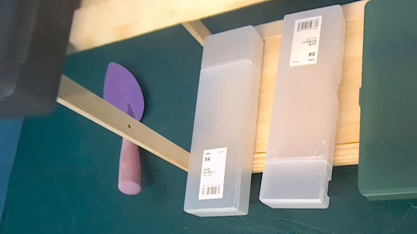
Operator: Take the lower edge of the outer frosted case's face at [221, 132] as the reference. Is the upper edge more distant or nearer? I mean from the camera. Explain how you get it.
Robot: Normal (right, down, forward): x=-0.54, y=-0.52, z=-0.67
Result: more distant
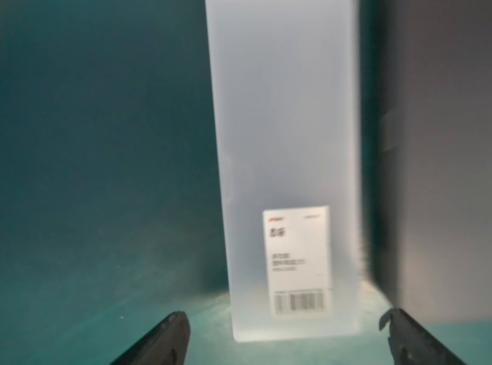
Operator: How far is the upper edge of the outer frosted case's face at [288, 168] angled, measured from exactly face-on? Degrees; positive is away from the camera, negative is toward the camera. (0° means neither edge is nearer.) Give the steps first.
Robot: Normal (right, down, forward): x=-0.19, y=0.06, z=-0.98
Result: 0
